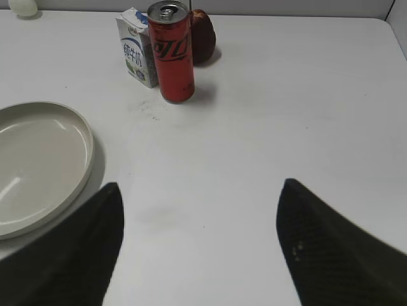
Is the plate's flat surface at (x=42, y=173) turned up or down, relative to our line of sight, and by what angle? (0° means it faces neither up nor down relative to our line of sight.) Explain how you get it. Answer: Normal (right, down, forward): [-0.06, -0.58, -0.81]
Result: up by 36 deg
